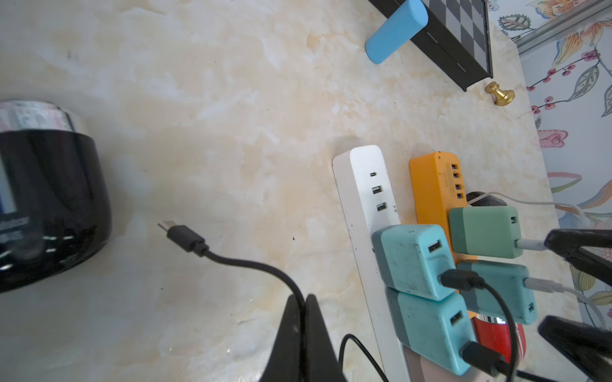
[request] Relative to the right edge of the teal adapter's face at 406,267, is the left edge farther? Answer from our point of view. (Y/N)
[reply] Y
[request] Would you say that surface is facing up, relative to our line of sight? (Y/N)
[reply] N
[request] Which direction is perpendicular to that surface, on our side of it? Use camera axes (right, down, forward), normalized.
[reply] [-0.86, 0.23, -0.45]
